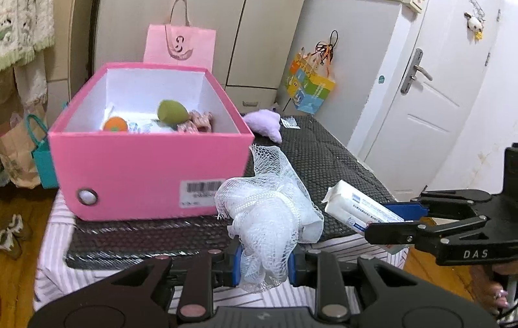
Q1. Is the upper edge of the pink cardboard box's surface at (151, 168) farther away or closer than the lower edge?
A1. Closer.

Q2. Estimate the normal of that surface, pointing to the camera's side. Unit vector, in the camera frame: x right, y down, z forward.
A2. (0.33, 0.58, -0.74)

